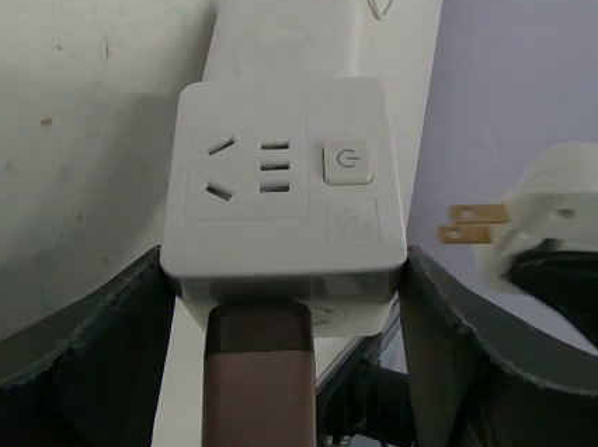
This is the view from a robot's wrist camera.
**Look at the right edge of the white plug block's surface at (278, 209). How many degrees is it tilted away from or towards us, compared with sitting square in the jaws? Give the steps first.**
Normal (right, down, forward): (-0.04, -0.43, -0.90)
Line between the fingertips: (1.00, 0.01, -0.02)
Result: 1 degree towards

